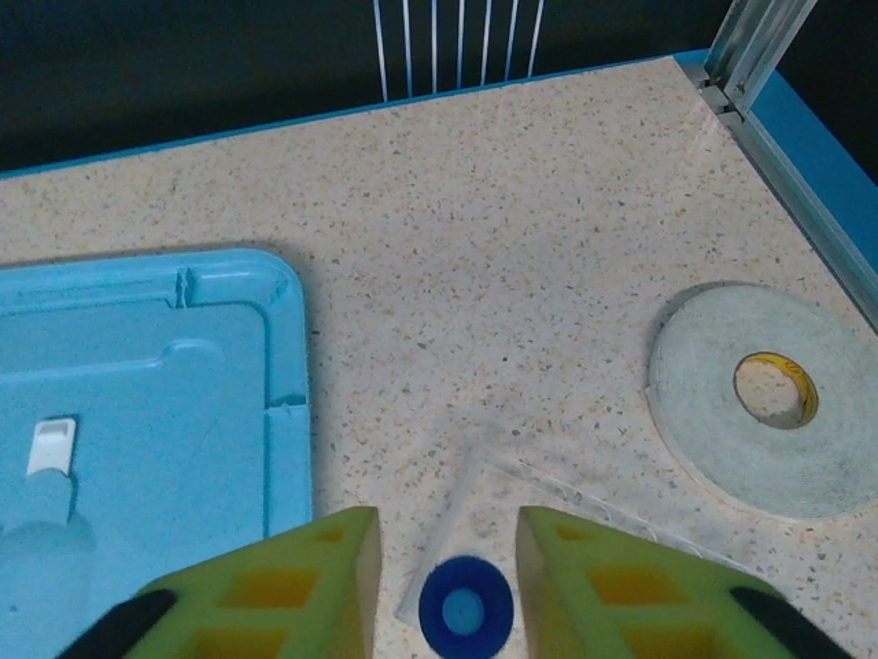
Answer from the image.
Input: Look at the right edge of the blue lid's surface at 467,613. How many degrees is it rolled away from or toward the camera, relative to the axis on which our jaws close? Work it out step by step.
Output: Normal (right, down, forward): x=-0.08, y=-0.32, z=-0.94
Line between the fingertips: x=1.00, y=-0.01, z=-0.01
Result: toward the camera by 4°
